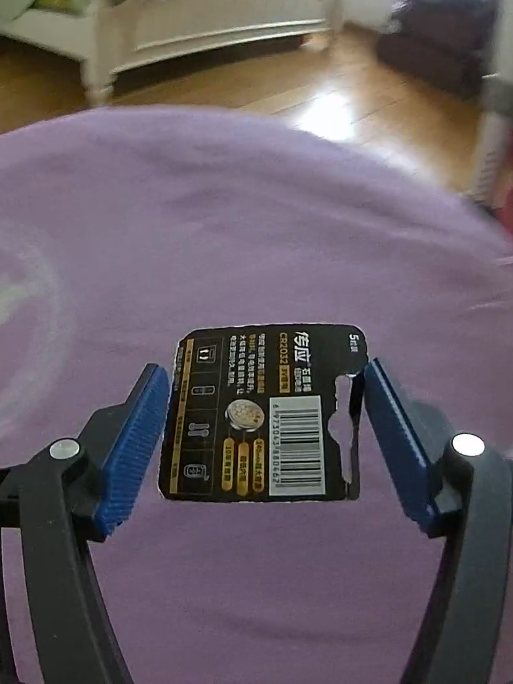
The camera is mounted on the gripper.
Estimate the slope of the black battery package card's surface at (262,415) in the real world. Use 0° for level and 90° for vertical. 19 degrees
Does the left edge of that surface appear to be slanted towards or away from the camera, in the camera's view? away from the camera
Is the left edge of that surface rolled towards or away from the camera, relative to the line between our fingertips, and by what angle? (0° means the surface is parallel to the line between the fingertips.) 10 degrees away from the camera
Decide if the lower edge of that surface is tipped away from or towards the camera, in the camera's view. towards the camera
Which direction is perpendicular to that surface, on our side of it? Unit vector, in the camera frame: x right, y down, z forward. x=-0.18, y=-0.47, z=-0.87
